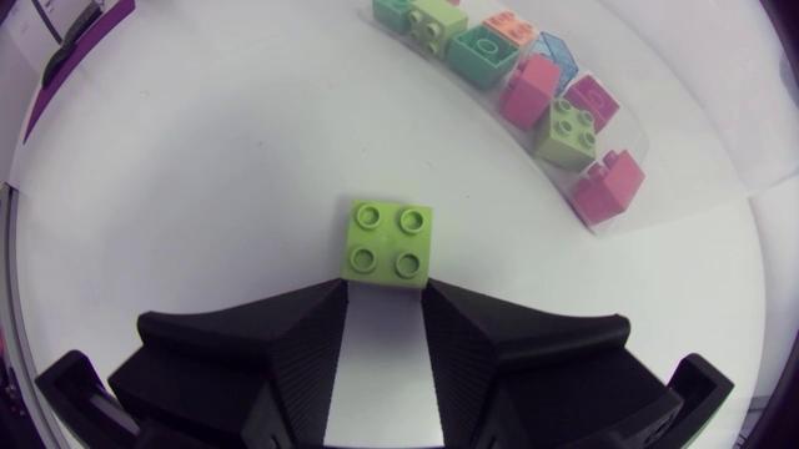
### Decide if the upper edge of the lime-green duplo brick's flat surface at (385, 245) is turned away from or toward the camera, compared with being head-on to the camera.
away

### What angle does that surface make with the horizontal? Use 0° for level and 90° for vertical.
5°

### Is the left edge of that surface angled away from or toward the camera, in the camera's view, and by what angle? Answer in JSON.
{"direction": "away", "degrees": 3}

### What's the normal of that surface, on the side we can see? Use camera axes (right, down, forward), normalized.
(0.00, -0.23, -0.97)

